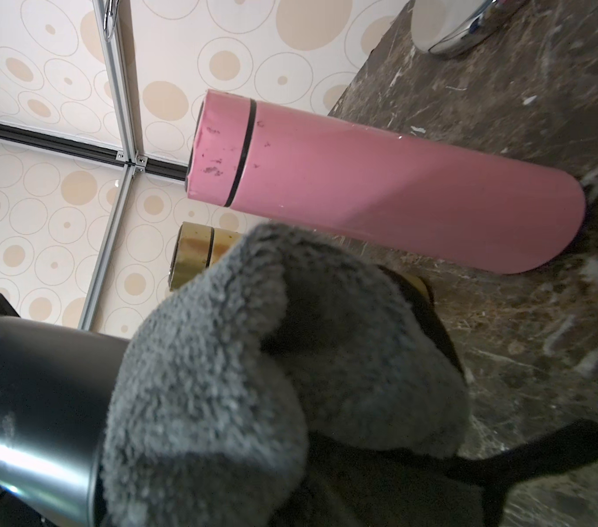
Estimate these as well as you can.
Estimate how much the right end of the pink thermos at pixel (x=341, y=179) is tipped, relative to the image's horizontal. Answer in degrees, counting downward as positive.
15

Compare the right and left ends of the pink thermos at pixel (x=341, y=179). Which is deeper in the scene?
The right end.

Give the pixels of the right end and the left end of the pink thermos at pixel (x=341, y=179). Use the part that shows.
(x=572, y=239) and (x=192, y=140)

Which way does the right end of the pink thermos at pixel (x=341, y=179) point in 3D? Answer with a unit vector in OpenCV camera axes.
x=0.89, y=0.23, z=0.38

